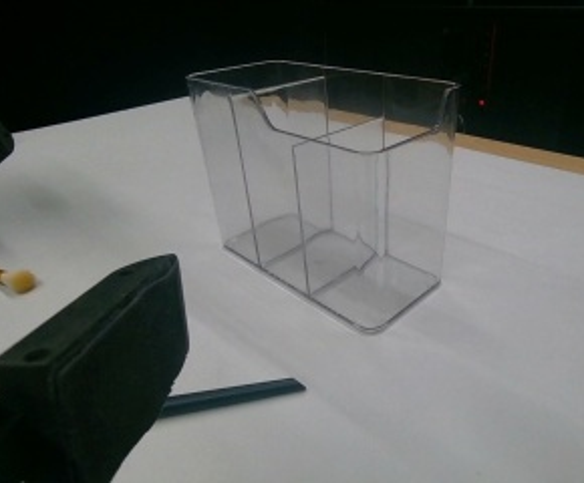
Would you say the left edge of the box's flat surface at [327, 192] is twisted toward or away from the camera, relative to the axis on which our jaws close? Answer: away
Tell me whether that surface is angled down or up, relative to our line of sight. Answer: down
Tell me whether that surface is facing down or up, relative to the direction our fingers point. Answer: down
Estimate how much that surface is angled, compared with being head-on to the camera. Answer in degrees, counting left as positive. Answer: 50
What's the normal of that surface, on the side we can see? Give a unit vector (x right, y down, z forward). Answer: [-0.76, 0.40, -0.51]
